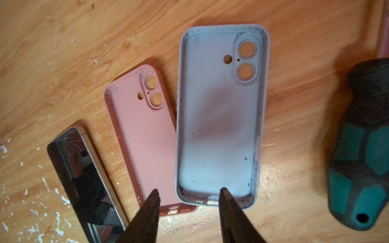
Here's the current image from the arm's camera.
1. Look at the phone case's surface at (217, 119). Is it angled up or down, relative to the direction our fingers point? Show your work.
Normal (right, down, forward): x=-0.14, y=0.10, z=-0.99
Fingers: x=-0.04, y=-0.47, z=0.88
Result: Up.
